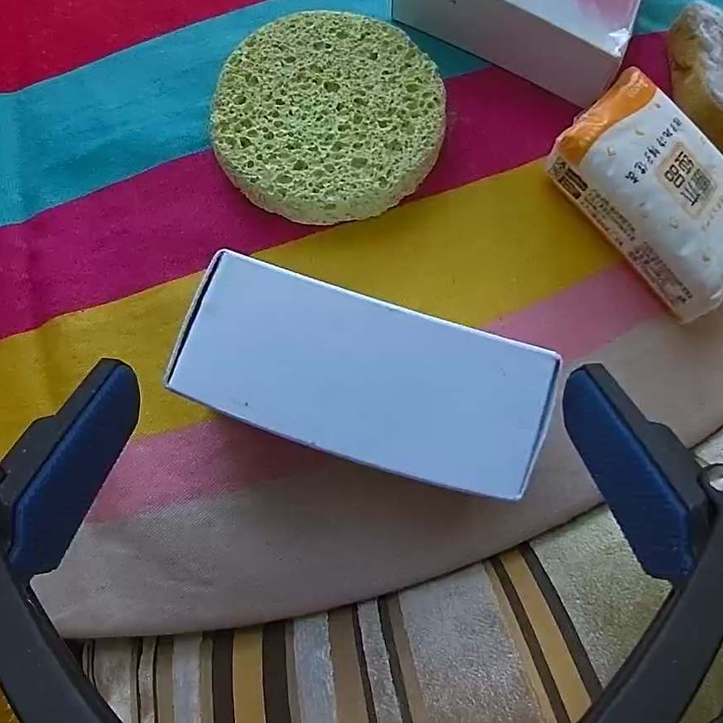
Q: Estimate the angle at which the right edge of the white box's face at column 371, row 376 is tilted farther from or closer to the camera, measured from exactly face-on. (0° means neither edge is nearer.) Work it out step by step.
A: Normal (right, down, forward): x=0.02, y=-0.09, z=-1.00
Result: farther from the camera by 2 degrees
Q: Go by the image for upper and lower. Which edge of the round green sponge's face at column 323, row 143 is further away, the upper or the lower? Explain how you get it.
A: Normal (right, down, forward): x=0.02, y=-0.11, z=-0.99
Result: the upper edge
